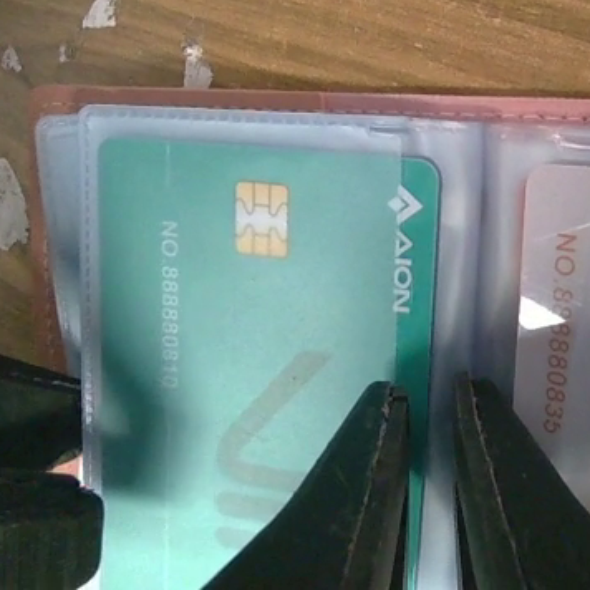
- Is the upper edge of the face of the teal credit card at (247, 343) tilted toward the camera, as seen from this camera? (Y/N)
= Y
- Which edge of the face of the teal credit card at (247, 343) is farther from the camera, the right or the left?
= Left
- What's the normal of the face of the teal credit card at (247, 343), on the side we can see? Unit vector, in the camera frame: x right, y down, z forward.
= [-0.43, 0.24, -0.87]
